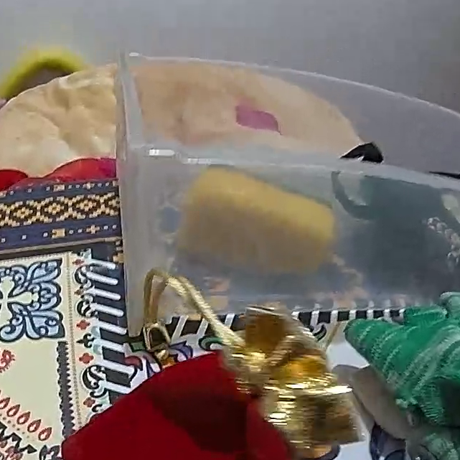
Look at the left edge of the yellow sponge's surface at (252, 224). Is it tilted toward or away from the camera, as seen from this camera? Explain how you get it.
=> Normal (right, down, forward): (0.24, 0.62, -0.75)
Result: toward
